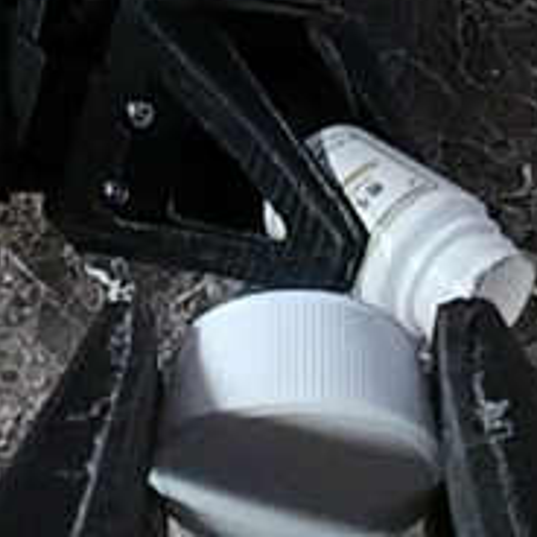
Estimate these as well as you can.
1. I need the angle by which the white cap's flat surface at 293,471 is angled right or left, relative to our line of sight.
5° left
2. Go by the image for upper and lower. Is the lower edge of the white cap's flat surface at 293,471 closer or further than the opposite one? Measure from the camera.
further
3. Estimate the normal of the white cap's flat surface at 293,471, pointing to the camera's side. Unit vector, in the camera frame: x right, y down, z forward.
(-0.08, 0.58, -0.81)
